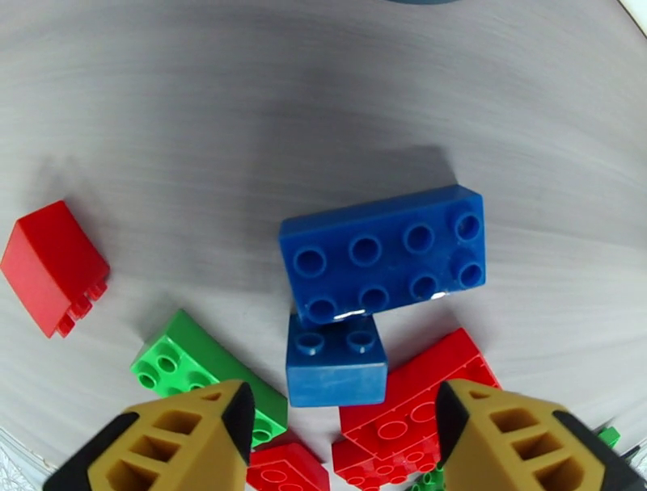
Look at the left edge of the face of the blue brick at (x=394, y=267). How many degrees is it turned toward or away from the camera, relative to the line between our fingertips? Toward by 3 deg
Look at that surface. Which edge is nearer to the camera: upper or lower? Upper
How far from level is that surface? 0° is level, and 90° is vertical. 4 deg
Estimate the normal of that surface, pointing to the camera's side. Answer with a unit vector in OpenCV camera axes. [0.04, 0.25, -0.97]
